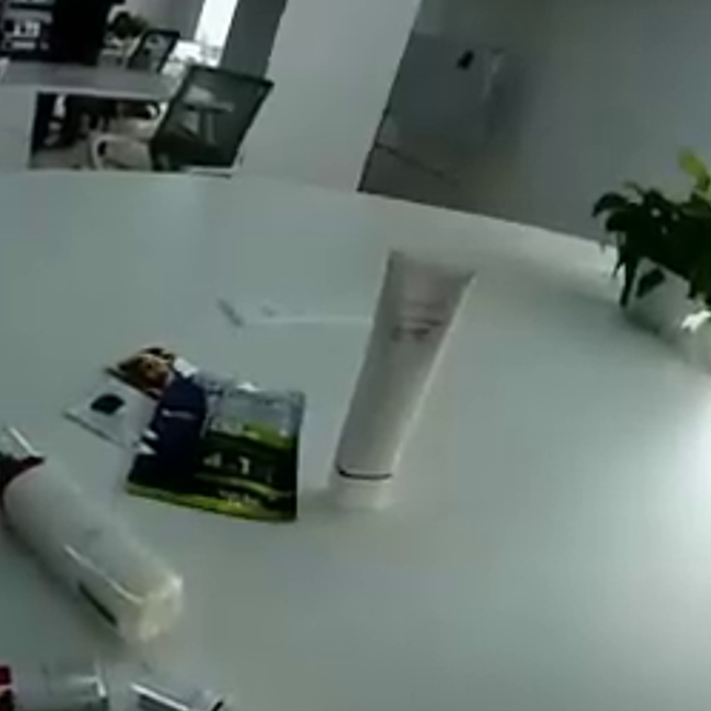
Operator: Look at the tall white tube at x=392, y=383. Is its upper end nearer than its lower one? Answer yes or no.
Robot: yes
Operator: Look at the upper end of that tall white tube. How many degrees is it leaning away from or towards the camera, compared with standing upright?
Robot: away from the camera by 1°
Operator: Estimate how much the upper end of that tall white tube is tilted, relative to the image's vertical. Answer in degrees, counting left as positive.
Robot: -17
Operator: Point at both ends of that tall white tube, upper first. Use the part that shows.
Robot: x=431, y=259 and x=354, y=508
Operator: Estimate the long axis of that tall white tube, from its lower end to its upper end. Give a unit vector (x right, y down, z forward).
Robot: x=0.23, y=-0.87, z=-0.43
